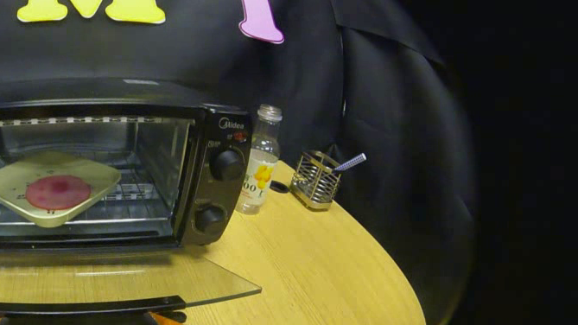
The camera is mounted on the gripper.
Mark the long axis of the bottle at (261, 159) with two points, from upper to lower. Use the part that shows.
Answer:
(270, 104) and (247, 214)
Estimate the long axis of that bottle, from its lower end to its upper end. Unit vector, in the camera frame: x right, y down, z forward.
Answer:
x=0.25, y=-0.96, z=-0.15
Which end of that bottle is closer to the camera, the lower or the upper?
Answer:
The upper end.
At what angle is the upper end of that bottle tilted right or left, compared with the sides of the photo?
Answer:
Right by 12 degrees.
